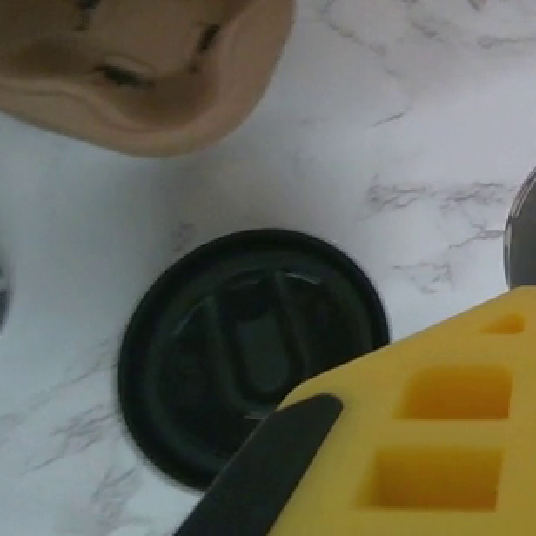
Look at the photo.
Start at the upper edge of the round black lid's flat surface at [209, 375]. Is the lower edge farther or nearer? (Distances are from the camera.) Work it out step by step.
Normal (right, down, forward): (0.04, 0.10, -0.99)
Result: farther
